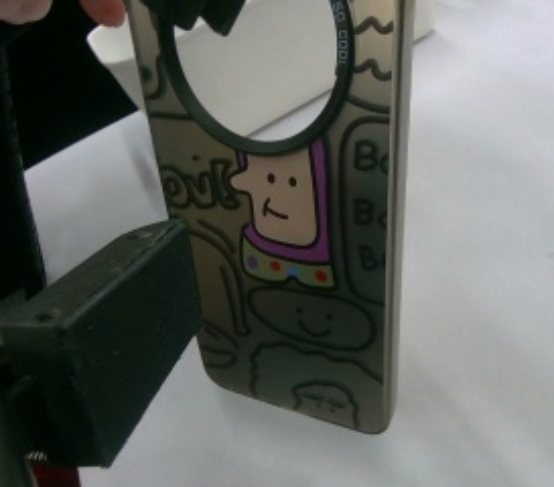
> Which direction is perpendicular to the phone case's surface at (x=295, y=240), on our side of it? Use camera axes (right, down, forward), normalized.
(-0.50, 0.41, -0.77)
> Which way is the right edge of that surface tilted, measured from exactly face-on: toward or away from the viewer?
Toward the viewer
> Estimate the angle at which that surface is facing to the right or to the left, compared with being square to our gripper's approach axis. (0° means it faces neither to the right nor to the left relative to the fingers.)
19 degrees to the left
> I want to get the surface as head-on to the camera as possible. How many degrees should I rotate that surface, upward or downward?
Turn it 27 degrees upward
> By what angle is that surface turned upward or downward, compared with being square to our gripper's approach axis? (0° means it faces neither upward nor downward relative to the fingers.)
8 degrees downward
